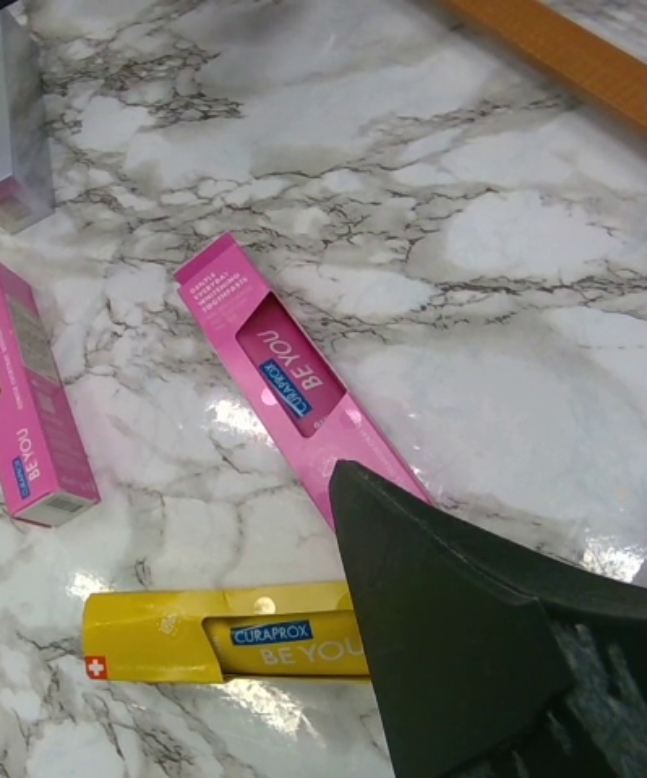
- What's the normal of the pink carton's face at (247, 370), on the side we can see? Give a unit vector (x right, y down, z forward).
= (-0.27, -0.30, -0.92)
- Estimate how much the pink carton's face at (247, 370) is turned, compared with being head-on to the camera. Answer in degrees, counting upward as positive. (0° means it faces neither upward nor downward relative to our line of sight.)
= 20
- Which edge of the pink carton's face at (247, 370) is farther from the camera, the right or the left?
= left
